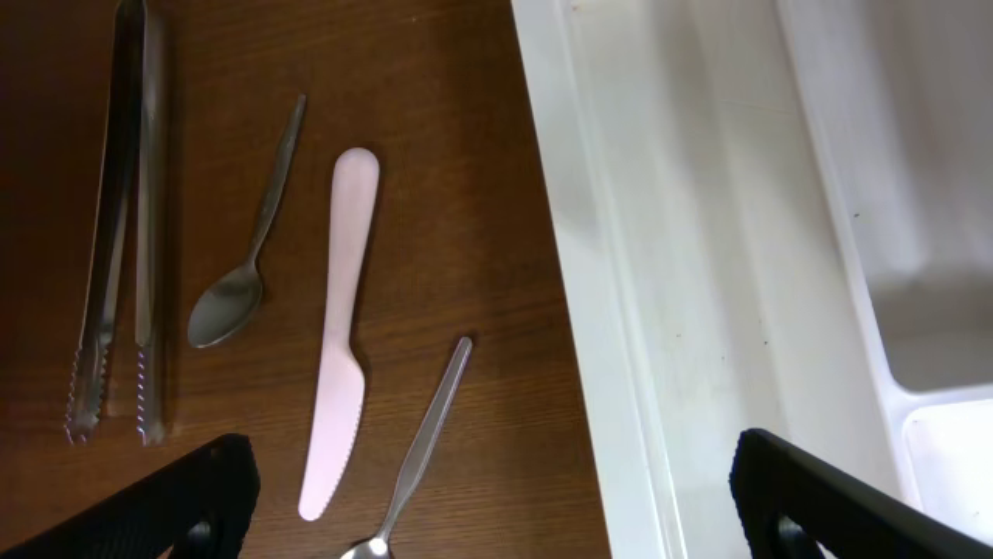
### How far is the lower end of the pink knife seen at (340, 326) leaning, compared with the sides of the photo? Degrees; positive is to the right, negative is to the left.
-4

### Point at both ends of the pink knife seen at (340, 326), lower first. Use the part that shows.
(326, 519) and (355, 147)

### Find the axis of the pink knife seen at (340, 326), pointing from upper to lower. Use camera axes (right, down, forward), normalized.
[-0.05, 0.99, -0.09]

